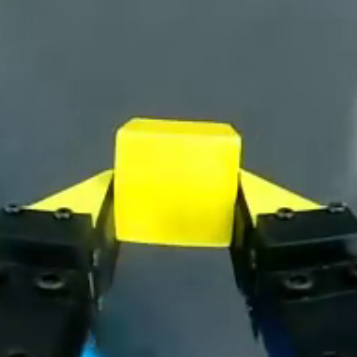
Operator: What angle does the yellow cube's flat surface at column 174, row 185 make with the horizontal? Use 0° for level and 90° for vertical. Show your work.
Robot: Normal (right, down, forward): (-0.05, 0.30, -0.95)
Up: (-0.14, 0.12, -0.98)
Result: 12°.
